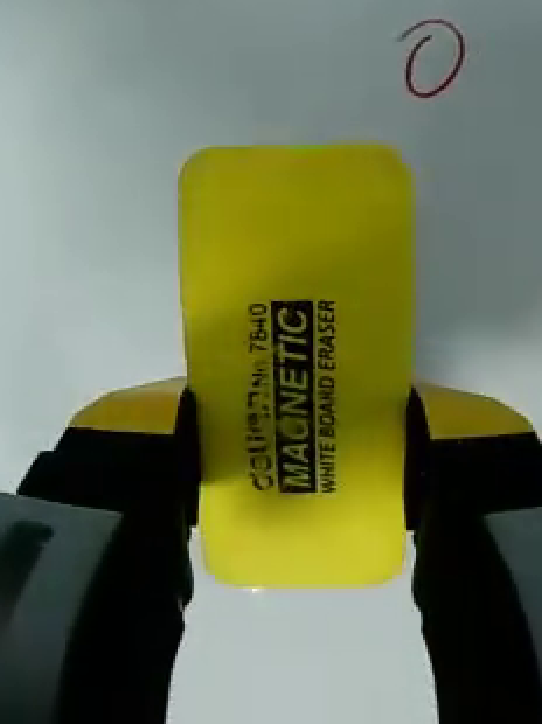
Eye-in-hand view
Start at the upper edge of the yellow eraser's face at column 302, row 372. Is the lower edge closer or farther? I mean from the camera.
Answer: farther
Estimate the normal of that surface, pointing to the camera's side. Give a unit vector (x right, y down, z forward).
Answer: x=-0.04, y=0.29, z=-0.96
